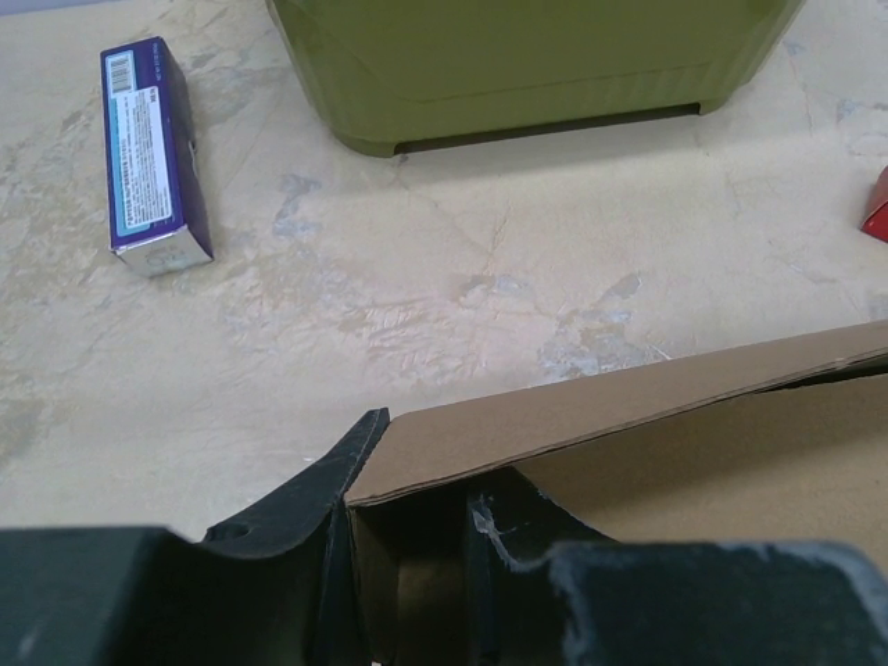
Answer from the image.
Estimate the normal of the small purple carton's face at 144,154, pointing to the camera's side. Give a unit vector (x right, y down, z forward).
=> (-0.06, -0.38, -0.92)
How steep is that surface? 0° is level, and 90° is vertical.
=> 2°
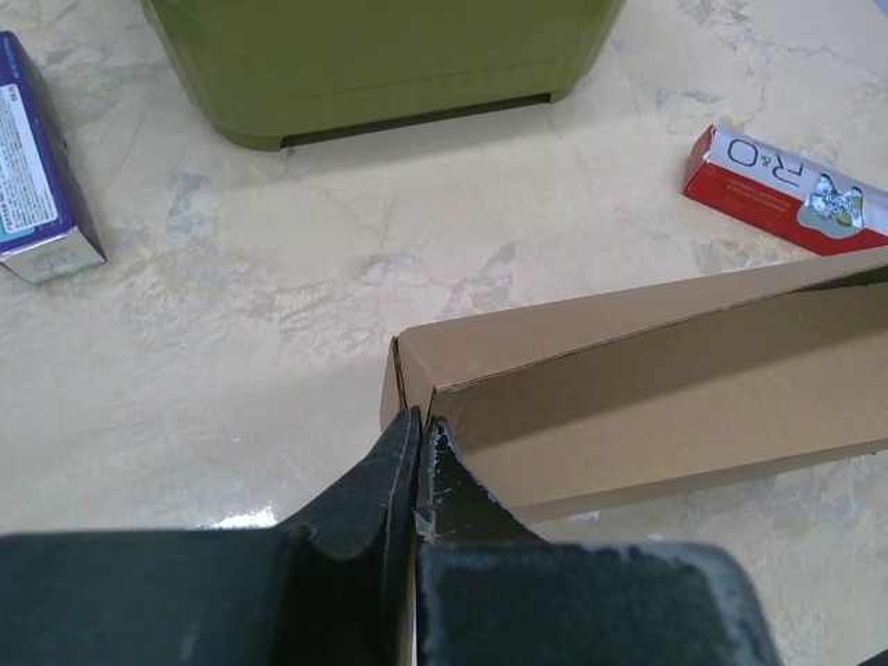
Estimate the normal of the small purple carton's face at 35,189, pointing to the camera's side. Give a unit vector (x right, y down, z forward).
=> (0.09, -0.38, -0.92)
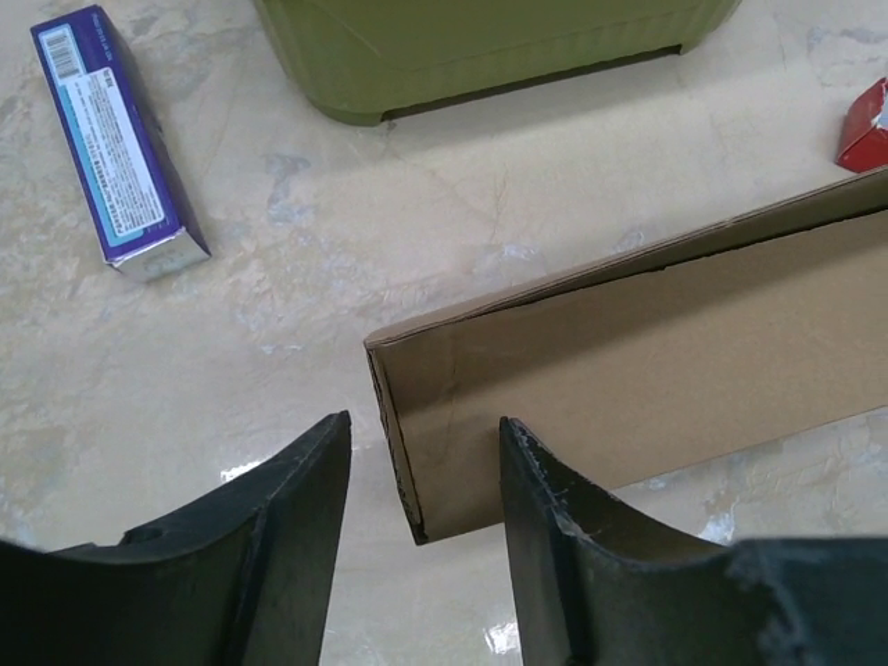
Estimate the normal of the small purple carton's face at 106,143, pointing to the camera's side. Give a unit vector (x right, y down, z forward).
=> (0.00, -0.25, -0.97)
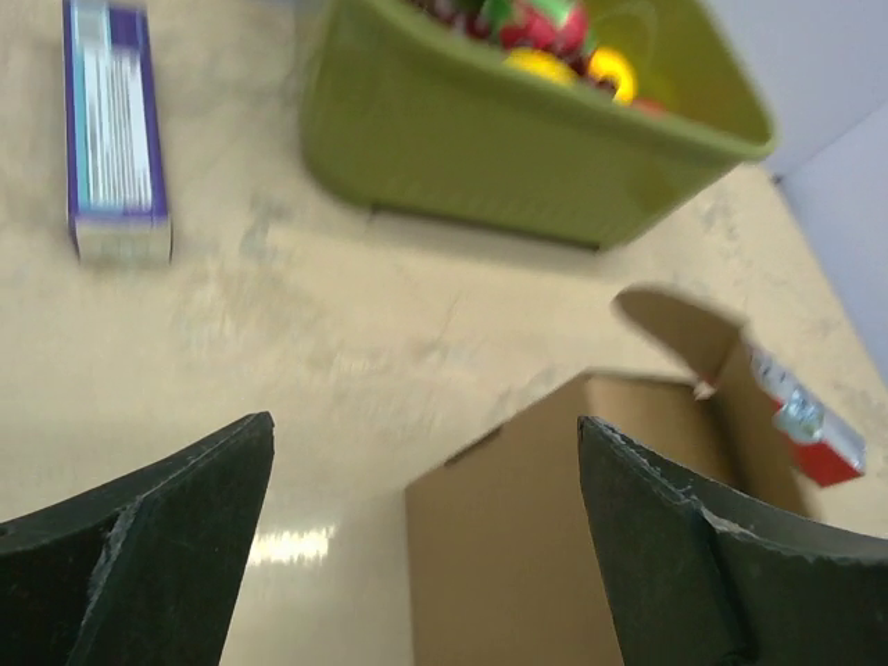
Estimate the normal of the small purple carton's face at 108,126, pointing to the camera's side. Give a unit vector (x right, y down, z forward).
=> (0.42, -0.44, -0.79)
